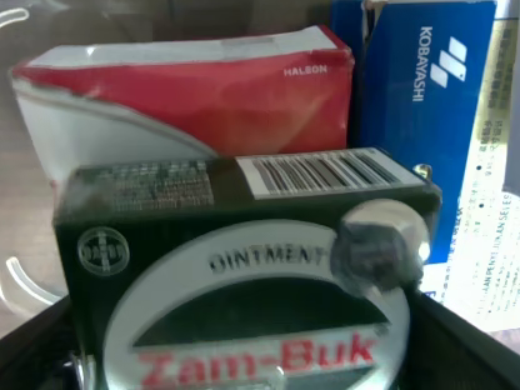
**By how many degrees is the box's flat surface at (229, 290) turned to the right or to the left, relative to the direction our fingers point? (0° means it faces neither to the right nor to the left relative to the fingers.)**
7 deg to the right

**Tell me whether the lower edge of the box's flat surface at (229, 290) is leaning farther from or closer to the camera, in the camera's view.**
farther from the camera

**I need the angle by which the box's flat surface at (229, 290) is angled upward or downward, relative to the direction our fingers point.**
10 deg upward

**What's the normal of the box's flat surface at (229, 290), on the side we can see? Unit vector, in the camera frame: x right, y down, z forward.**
[0.17, 0.35, -0.92]

